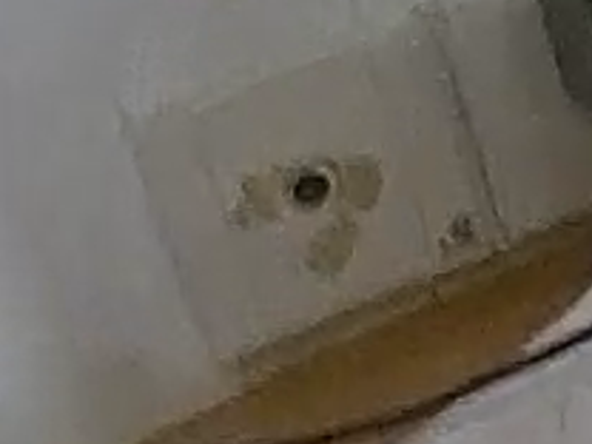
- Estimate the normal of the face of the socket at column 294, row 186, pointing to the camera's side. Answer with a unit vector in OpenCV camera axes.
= (0.01, 0.07, -1.00)
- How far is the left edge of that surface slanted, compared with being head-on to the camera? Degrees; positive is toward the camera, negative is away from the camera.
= 0
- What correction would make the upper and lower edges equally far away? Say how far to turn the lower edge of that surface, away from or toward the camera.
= turn it toward the camera by 3 degrees
